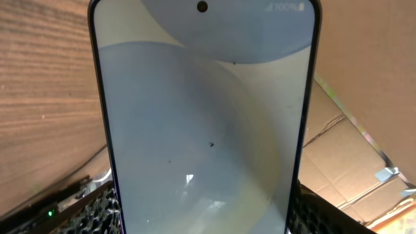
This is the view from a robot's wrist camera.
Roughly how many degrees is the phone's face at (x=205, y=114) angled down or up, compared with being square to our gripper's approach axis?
8 degrees up
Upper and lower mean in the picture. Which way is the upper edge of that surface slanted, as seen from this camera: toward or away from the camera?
toward
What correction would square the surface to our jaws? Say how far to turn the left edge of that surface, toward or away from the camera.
turn it 2 degrees toward the camera
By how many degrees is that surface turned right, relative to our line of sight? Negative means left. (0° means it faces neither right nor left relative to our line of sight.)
-3
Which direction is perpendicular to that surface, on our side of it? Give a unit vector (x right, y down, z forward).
(-0.04, 0.31, -0.95)
